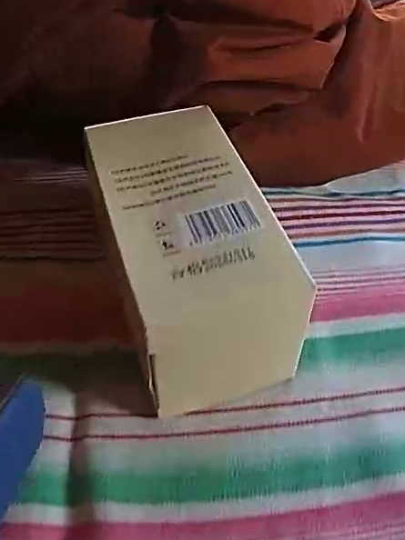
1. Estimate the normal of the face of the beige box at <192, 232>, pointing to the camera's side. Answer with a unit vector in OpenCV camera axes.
[-0.01, -0.63, -0.77]
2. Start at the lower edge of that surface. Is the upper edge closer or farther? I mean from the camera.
farther
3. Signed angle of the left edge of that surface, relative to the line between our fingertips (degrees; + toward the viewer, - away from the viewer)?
2
